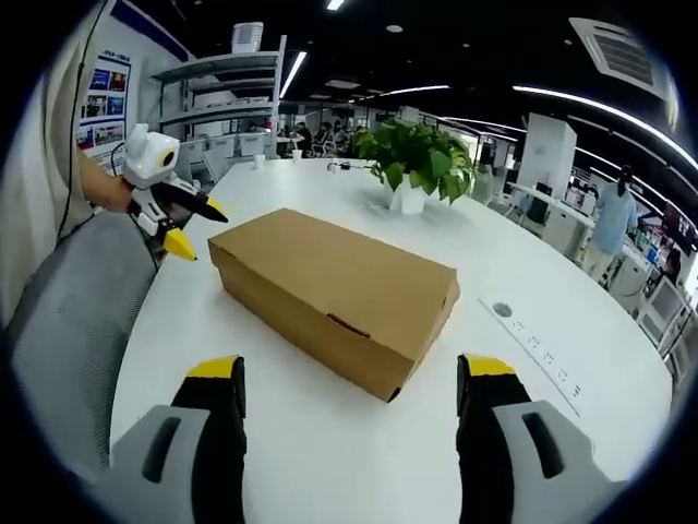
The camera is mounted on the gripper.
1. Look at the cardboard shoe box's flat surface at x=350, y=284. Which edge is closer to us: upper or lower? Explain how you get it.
Normal (right, down, forward): (0.07, -0.84, -0.54)
Result: The lower edge
